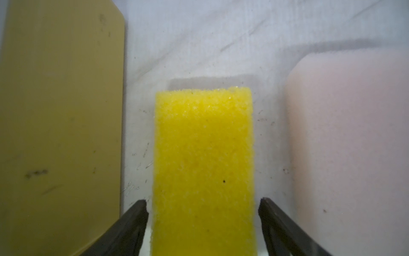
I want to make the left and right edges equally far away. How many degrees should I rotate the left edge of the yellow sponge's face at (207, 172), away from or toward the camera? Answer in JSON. {"turn": "toward", "degrees": 4}
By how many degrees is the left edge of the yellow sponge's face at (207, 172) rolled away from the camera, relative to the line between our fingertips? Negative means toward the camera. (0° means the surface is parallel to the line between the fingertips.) 5
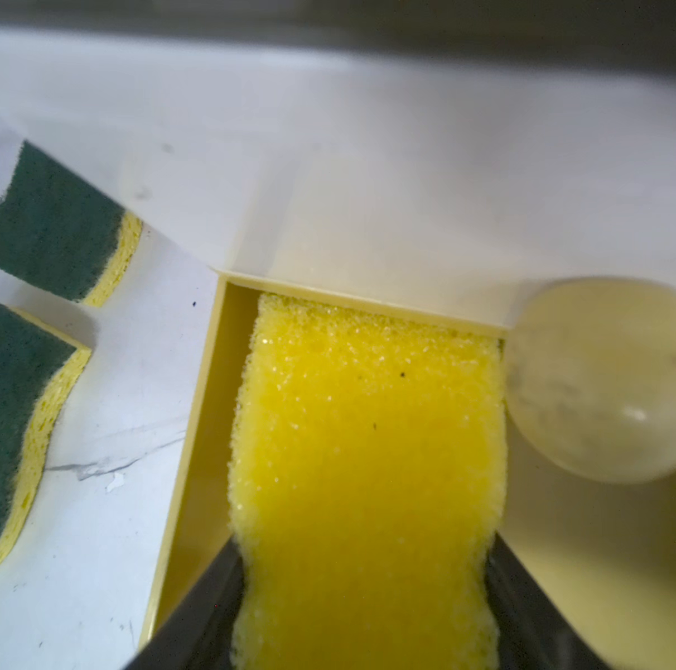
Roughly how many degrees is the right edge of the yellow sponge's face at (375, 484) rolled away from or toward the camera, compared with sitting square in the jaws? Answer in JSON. {"direction": "toward", "degrees": 2}
